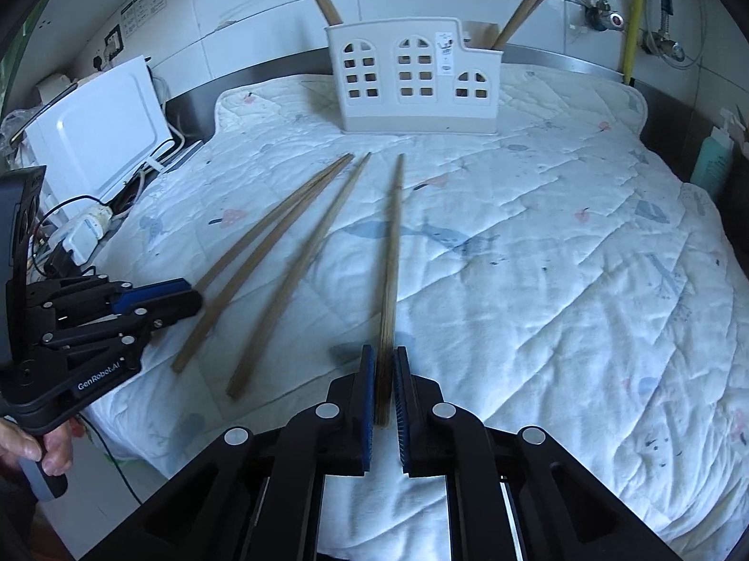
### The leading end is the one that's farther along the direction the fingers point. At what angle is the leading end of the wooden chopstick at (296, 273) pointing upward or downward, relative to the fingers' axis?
37° up

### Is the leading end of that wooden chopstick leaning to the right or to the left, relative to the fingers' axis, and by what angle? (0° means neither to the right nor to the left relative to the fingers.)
19° right

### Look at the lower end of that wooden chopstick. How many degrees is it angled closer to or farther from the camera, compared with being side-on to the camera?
40° closer

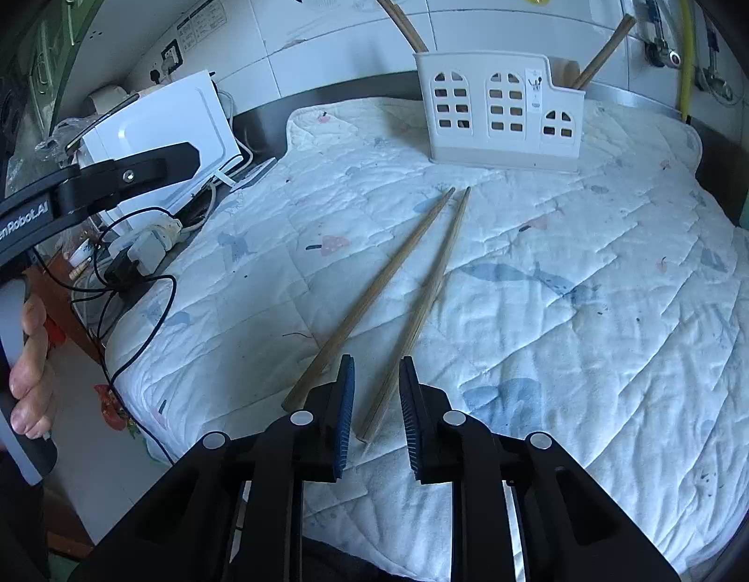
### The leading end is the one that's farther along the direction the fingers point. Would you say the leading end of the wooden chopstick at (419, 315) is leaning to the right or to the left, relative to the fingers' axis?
Right

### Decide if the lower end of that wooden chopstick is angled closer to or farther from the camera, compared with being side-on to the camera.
Closer

